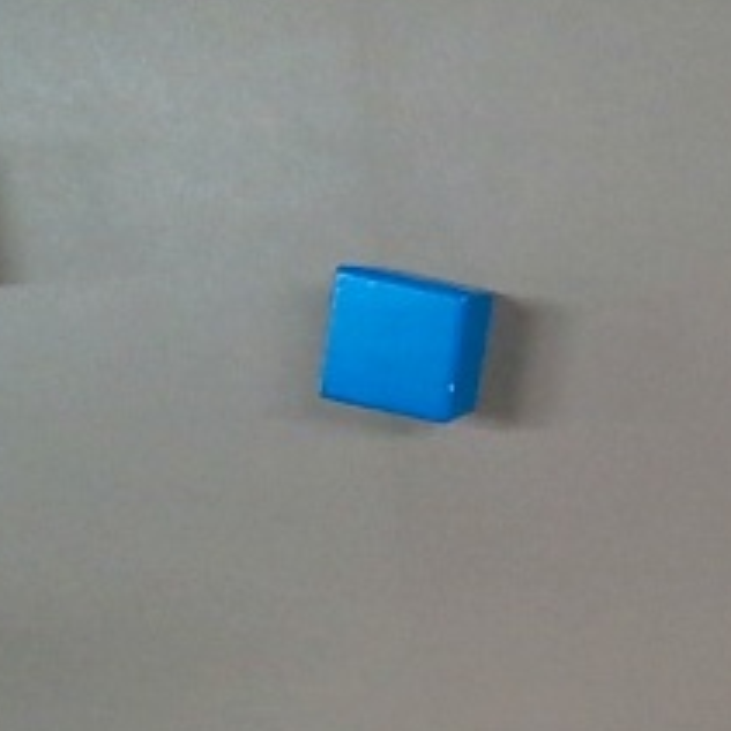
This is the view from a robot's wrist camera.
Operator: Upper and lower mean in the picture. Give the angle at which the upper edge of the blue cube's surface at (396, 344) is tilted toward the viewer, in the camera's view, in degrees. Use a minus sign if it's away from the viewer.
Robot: 3
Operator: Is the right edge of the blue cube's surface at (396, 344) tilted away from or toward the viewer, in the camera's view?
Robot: toward the viewer
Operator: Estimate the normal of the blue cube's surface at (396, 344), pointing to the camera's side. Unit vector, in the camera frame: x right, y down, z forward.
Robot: [-0.34, 0.07, -0.94]
